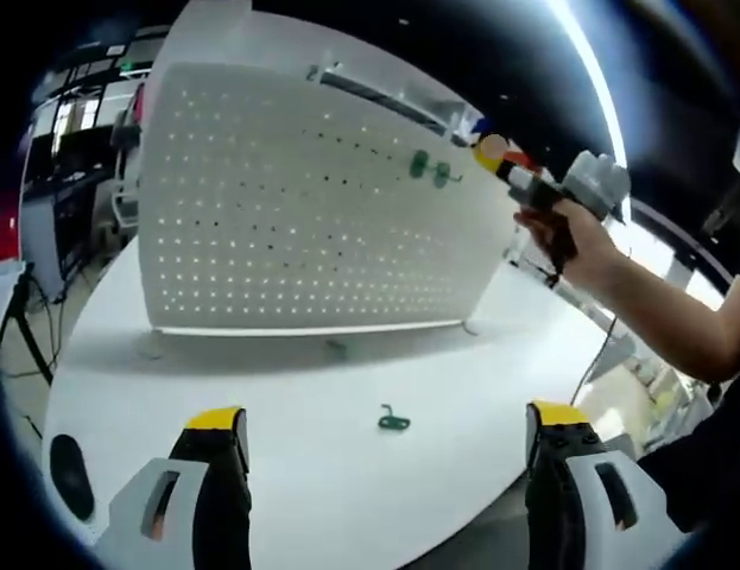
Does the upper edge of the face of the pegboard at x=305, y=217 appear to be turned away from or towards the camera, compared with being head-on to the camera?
towards
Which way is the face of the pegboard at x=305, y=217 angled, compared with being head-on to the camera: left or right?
right
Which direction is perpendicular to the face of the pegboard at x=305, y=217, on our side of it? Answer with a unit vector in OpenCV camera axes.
(0.43, 0.53, -0.73)
